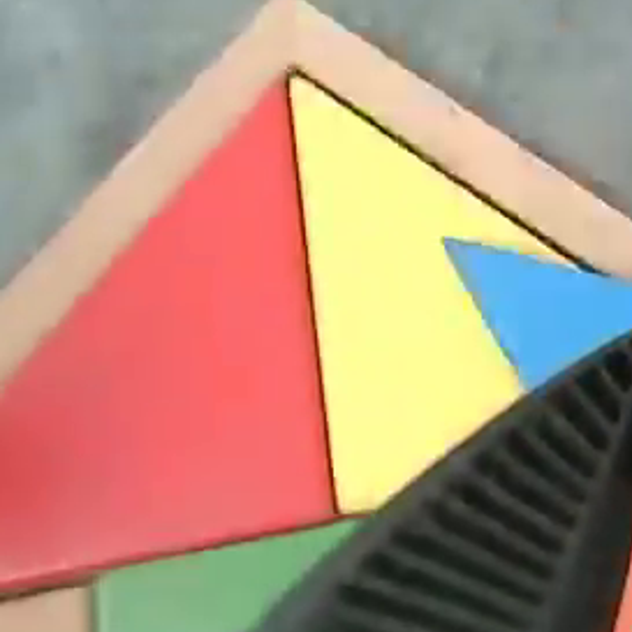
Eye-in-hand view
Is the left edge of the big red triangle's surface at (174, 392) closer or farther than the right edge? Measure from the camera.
Farther.
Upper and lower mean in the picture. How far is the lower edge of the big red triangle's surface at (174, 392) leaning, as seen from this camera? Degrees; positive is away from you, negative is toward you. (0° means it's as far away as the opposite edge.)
-3
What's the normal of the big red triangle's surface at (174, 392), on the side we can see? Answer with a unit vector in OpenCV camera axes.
[-0.25, -0.11, -0.96]
